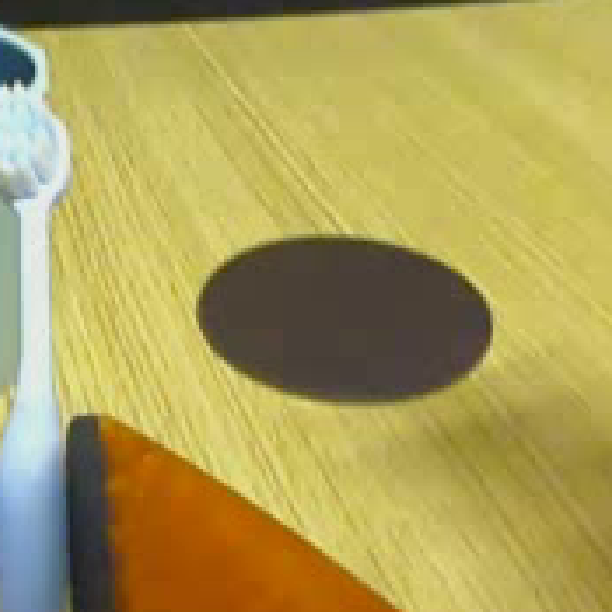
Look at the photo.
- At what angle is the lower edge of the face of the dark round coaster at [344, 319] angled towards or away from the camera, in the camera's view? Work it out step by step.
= Normal (right, down, forward): [0.13, -0.76, -0.64]
Result: 49° towards the camera.
